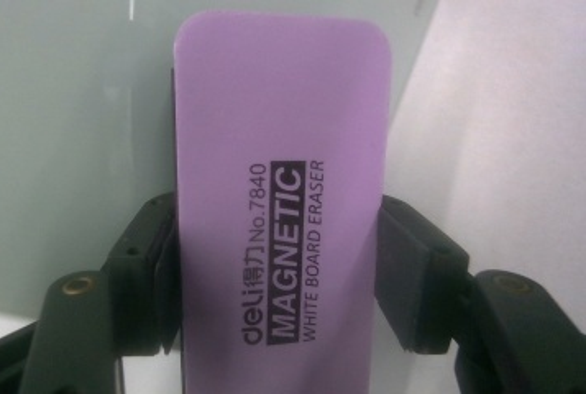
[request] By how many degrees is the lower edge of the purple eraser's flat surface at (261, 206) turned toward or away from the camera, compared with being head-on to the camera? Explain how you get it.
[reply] Normal (right, down, forward): (0.27, 0.08, -0.96)
Result: 6 degrees away from the camera
